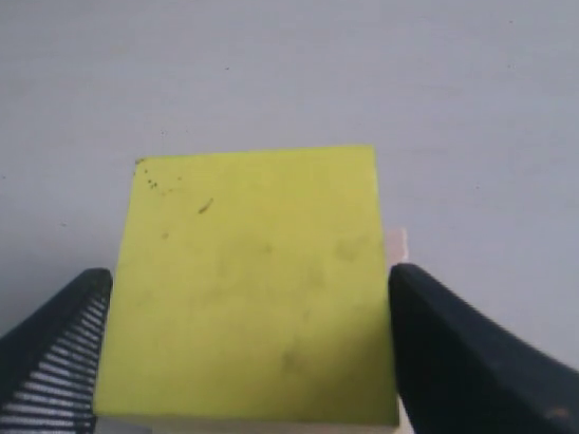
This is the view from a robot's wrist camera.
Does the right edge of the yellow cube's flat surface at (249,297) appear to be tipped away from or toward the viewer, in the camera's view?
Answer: toward the viewer
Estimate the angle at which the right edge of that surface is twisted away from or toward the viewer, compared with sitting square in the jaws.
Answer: 13 degrees toward the viewer
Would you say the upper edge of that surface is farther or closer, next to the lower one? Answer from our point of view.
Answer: farther
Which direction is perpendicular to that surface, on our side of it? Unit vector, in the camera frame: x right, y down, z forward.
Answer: x=-0.11, y=-0.43, z=-0.90
